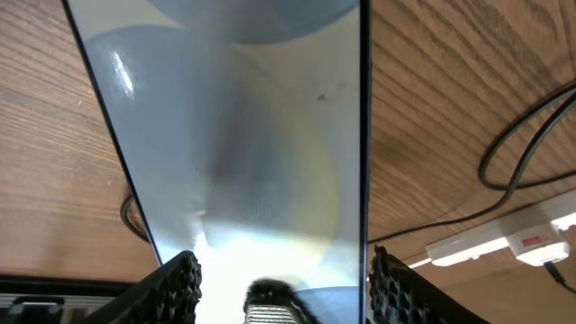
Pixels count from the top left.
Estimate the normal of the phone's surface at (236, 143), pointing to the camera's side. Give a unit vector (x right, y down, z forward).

x=-0.05, y=0.43, z=-0.90

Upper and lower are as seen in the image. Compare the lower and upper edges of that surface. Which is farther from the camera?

lower

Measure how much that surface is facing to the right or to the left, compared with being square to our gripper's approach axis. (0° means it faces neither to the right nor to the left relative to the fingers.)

3 degrees left

